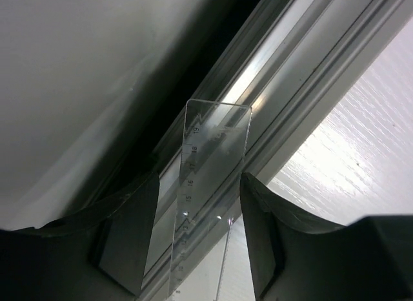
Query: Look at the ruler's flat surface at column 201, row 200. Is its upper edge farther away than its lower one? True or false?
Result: False
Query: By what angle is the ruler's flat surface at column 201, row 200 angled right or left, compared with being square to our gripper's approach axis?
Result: 0°
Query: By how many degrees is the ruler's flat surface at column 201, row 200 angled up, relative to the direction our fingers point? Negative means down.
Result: 35
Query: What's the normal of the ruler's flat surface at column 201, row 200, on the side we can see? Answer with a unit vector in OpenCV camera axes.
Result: (-0.01, 0.28, -0.96)
